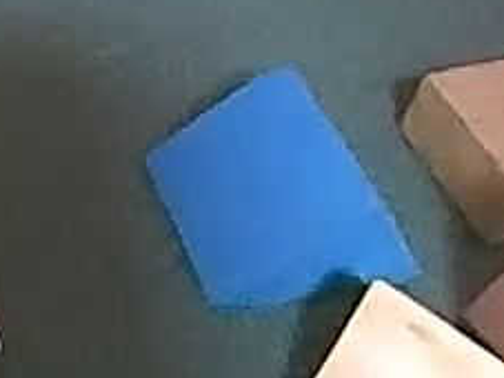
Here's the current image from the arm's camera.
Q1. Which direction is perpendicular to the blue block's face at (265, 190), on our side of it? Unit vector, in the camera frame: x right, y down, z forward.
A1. [-0.33, -0.41, -0.85]

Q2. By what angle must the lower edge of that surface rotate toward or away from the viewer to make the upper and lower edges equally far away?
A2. Turn it away from the viewer by 25 degrees

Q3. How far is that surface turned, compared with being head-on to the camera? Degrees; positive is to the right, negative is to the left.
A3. -21

